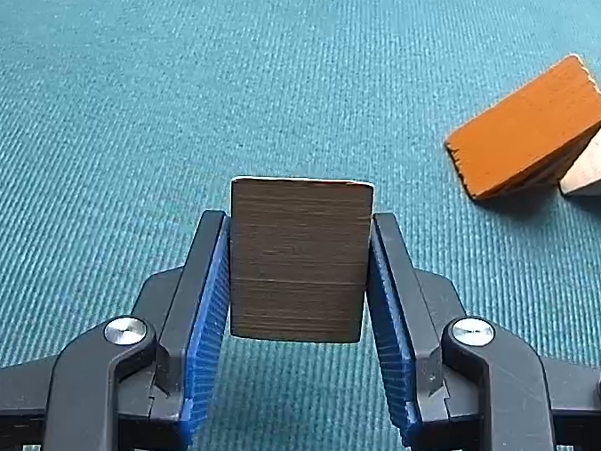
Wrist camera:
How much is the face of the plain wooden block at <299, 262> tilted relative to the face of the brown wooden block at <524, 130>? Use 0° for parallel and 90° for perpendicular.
54°
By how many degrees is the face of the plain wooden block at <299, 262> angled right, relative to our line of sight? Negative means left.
1
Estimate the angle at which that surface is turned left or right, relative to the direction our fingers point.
0°
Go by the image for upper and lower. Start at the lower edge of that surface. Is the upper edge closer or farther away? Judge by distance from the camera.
closer
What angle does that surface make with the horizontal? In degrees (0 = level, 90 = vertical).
53°
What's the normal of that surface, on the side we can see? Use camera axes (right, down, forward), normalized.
[0.02, 0.39, -0.92]
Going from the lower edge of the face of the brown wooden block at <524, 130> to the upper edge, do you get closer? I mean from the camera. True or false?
false
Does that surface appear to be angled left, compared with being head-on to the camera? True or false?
true
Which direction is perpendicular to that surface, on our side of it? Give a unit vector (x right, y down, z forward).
[-0.61, -0.25, -0.75]
